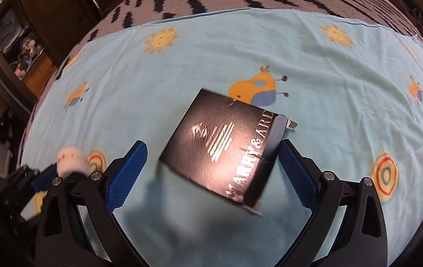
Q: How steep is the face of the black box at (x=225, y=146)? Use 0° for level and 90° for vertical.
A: 3°
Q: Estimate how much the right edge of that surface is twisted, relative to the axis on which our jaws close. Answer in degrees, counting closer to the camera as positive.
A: 12
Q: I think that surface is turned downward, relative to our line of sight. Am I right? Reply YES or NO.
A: NO
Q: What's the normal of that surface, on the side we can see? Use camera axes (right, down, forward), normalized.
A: x=-0.21, y=-0.36, z=-0.91
